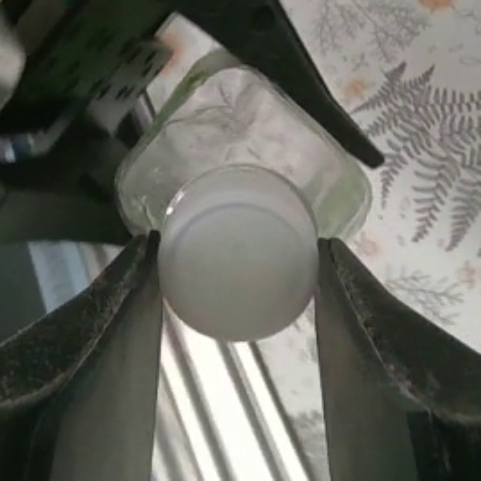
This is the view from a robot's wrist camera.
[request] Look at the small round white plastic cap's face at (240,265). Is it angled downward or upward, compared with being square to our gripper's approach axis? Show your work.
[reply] Normal (right, down, forward): [0.09, 0.19, -0.98]
Fingers: [0.01, -0.83, 0.56]
Result: Up.
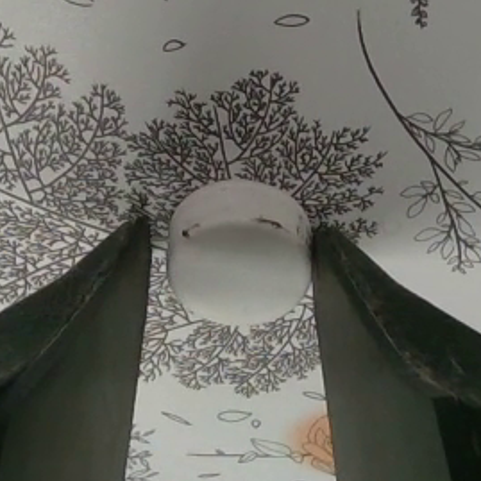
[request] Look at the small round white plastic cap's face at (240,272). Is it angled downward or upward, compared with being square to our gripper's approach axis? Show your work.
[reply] Normal (right, down, forward): [0.04, 0.62, -0.78]
Fingers: [0.00, -0.84, 0.54]
Result: Up.
